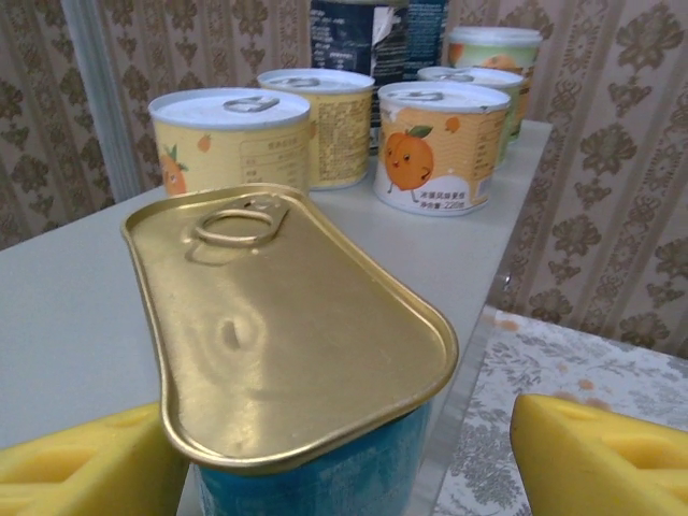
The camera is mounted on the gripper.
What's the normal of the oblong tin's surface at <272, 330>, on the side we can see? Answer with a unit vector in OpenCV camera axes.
(0.03, -0.84, -0.53)
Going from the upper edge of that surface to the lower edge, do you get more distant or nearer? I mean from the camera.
Nearer.
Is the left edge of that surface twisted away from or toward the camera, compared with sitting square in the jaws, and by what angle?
Toward by 2°.
